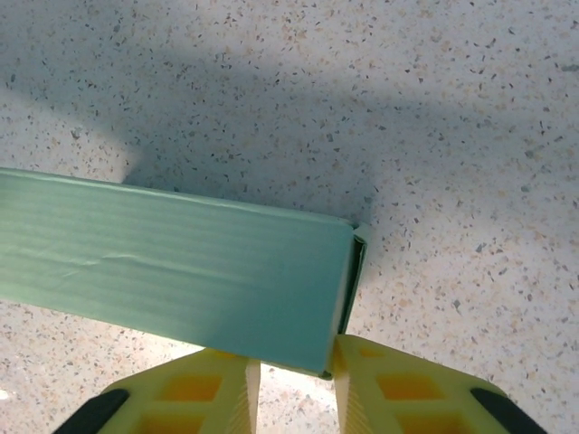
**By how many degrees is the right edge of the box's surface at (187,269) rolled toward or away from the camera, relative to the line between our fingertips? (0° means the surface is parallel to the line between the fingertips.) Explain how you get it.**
Normal (right, down, forward): [-0.17, -0.37, -0.91]
Line between the fingertips: [1.00, -0.01, -0.01]
Result: 9° toward.

